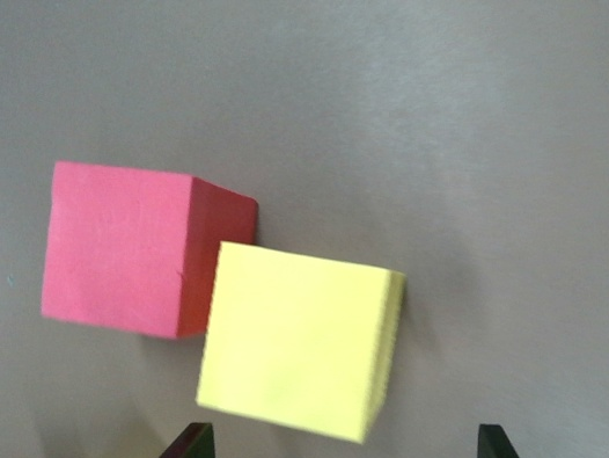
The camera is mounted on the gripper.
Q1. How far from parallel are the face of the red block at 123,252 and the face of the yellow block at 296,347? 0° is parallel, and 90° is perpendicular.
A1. 1°

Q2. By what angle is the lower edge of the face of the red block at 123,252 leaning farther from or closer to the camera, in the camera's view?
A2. closer by 2°

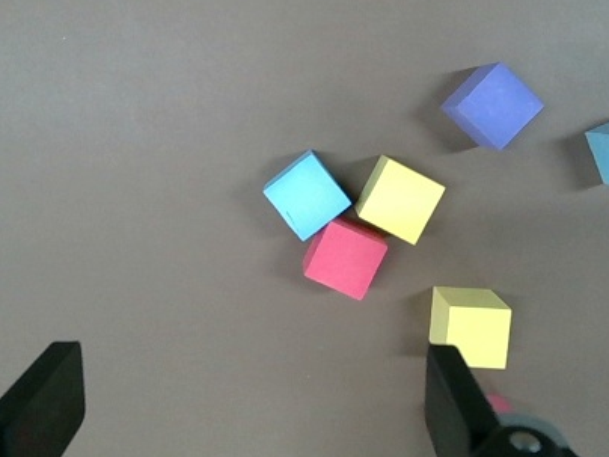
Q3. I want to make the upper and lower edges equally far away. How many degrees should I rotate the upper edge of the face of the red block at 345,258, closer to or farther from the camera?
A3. turn it farther from the camera by 15°

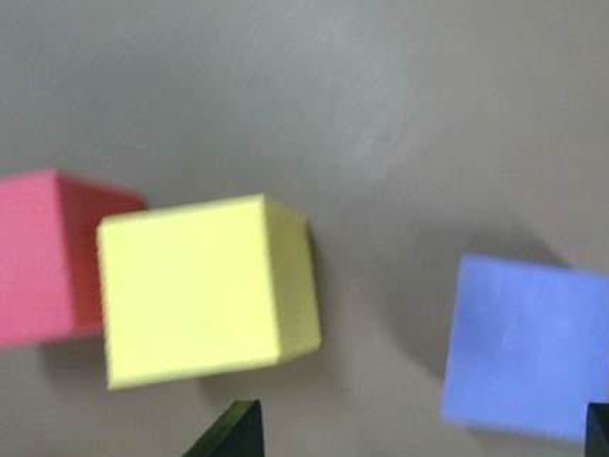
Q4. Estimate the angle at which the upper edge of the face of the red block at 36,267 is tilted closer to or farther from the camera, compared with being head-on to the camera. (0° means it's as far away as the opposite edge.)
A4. farther by 3°

